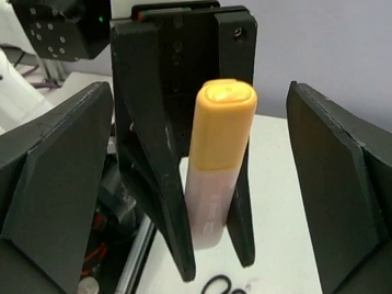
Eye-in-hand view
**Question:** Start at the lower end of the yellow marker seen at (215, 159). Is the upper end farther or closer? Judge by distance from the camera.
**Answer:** Closer

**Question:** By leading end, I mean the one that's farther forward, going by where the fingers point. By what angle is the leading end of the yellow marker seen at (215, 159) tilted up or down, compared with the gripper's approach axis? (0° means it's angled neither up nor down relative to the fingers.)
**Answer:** 74° up

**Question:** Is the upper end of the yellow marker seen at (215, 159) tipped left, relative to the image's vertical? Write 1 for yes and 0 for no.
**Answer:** 0

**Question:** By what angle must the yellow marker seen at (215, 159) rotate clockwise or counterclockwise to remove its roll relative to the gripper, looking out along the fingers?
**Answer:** Turn it 6° counterclockwise

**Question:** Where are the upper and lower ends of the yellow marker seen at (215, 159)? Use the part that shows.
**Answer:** (229, 78) and (200, 249)

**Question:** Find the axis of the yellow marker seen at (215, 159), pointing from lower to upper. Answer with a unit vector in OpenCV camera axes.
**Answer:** (0.09, -0.67, -0.74)

